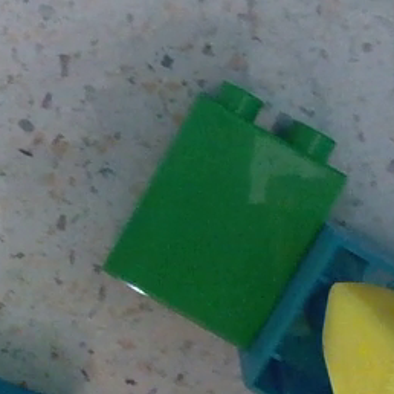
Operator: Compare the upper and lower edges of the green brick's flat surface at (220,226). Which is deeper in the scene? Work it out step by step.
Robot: Normal (right, down, forward): (-0.01, 0.18, -0.98)
Result: lower
